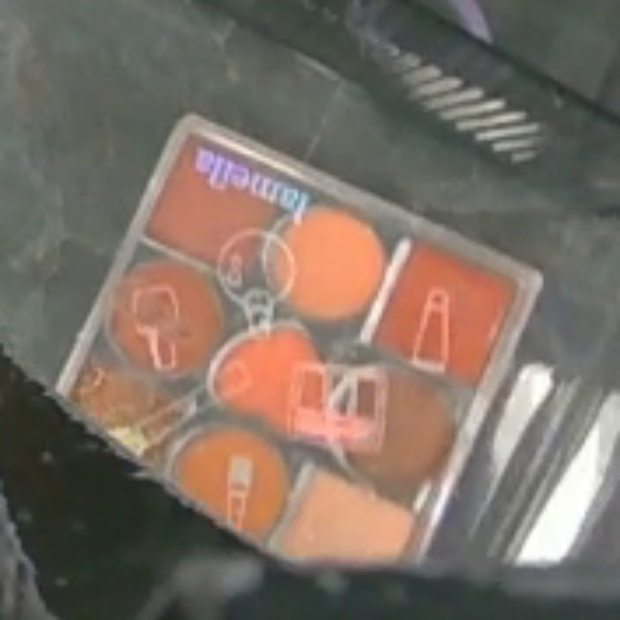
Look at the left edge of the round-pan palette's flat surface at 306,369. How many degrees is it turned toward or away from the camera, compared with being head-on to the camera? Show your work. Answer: Normal (right, down, forward): (0.22, -0.01, -0.98)
Result: toward by 12°
